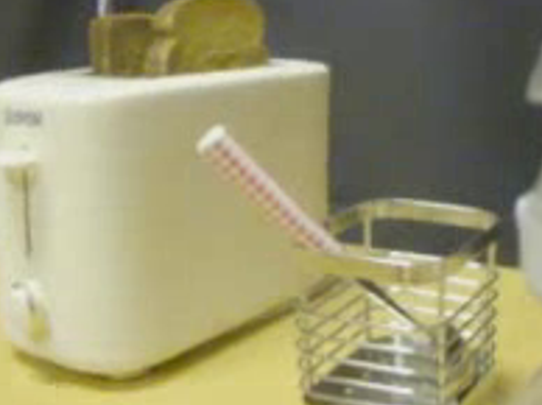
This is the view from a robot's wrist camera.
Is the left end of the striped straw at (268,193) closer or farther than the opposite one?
closer
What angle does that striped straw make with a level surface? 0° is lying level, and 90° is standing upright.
49 deg
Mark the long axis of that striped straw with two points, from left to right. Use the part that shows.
(205,132) and (333,252)
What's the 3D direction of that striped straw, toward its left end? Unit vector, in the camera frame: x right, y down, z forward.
(-0.67, -0.65, -0.35)
